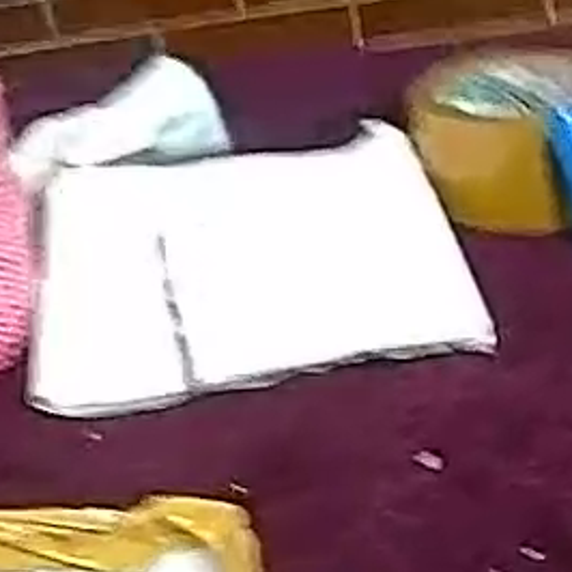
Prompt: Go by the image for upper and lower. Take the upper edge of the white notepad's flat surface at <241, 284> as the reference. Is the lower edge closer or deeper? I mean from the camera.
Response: closer

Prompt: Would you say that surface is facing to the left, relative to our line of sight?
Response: yes

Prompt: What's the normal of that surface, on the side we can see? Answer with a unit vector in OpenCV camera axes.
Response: x=-0.11, y=-0.85, z=-0.51

